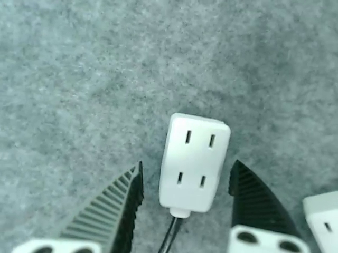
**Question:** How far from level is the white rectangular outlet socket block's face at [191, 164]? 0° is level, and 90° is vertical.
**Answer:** 11 degrees.

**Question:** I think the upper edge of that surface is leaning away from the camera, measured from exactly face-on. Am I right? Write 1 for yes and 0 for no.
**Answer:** 0

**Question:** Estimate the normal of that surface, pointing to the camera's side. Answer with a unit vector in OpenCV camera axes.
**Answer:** x=-0.01, y=0.18, z=-0.98

